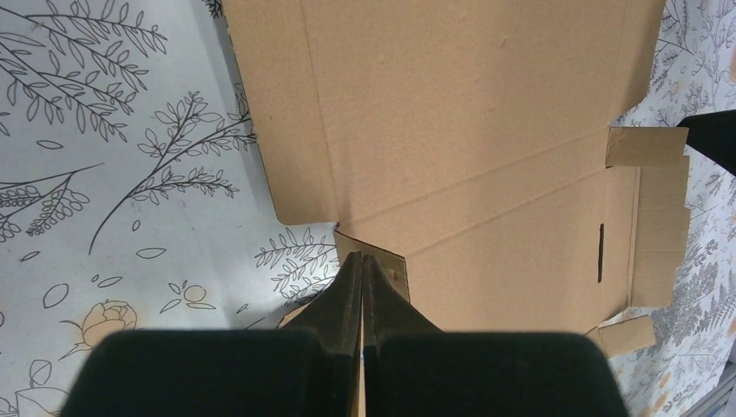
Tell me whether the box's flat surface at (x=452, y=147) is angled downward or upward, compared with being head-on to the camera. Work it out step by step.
Normal (right, down, forward): x=0.46, y=0.27, z=-0.84
Result: down

